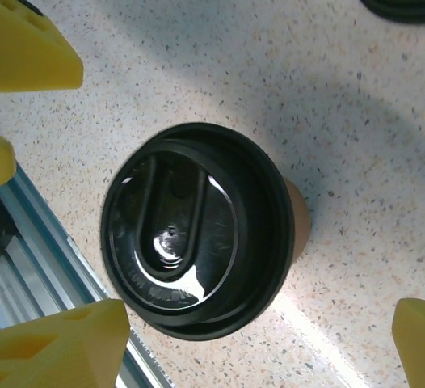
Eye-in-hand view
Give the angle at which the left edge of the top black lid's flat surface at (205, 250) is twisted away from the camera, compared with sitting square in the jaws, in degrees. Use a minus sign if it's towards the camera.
20
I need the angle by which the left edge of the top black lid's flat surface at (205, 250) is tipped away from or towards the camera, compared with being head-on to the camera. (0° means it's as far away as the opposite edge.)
Away from the camera by 29 degrees.
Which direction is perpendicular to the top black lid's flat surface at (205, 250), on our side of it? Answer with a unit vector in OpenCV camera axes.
(-0.47, -0.06, -0.88)
